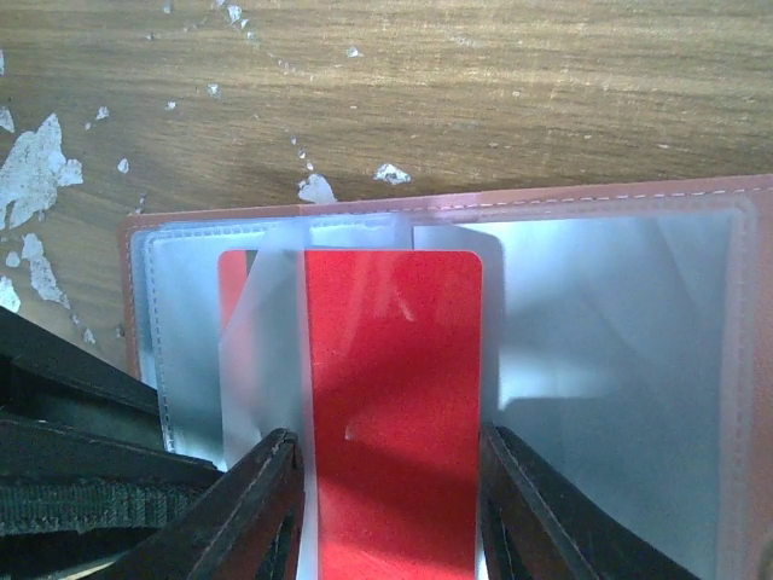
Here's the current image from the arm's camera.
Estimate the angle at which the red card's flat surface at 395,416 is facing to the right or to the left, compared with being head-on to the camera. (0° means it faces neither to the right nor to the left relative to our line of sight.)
13° to the left
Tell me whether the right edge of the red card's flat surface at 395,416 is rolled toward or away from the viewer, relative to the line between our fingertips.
toward the viewer
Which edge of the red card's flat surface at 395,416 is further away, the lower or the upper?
the lower edge
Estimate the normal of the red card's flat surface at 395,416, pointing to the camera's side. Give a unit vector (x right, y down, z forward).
(-0.23, 0.09, -0.97)
